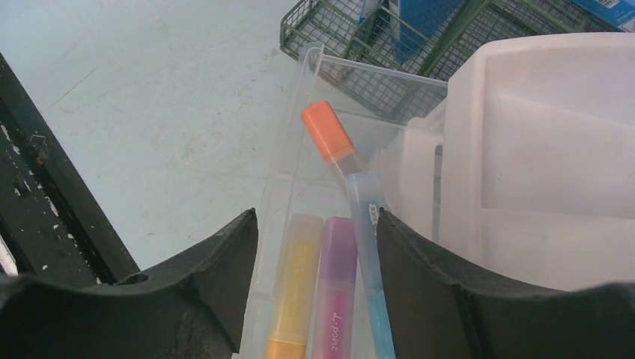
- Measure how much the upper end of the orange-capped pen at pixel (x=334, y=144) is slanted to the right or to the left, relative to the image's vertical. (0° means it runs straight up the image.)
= 31 deg left
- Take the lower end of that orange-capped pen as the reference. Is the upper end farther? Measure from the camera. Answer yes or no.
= yes
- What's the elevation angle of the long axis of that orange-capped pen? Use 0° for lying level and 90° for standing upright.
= 0 deg
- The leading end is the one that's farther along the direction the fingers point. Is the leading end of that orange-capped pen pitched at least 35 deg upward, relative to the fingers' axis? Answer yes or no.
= no
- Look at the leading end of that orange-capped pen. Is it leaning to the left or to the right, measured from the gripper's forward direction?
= left
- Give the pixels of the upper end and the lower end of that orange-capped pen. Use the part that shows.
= (x=310, y=104) and (x=358, y=183)
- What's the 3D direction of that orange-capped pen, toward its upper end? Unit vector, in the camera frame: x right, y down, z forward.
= x=-0.49, y=-0.85, z=0.18
